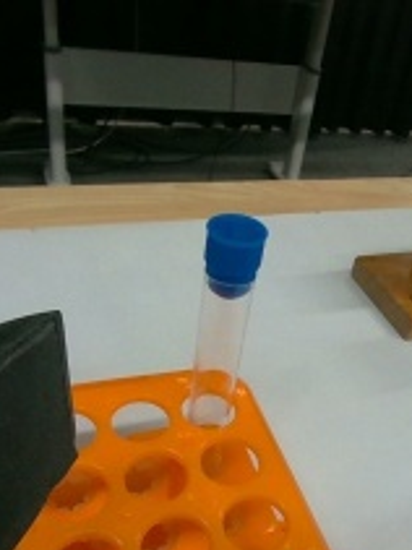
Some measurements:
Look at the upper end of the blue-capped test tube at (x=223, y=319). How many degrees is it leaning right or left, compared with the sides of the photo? 9 degrees right
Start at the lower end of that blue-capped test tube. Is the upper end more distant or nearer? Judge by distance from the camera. nearer
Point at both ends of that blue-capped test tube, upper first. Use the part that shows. (x=240, y=214) and (x=206, y=426)
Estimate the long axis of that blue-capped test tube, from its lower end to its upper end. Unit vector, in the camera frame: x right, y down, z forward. [0.11, -0.82, -0.56]
